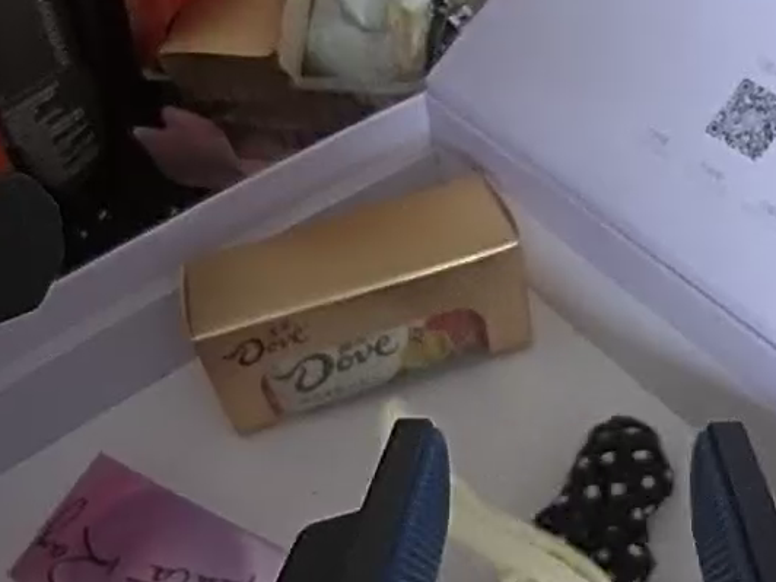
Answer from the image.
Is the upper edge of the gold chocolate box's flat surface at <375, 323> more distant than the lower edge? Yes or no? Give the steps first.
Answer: Normal (right, down, forward): (0.21, 0.62, -0.76)
Result: no
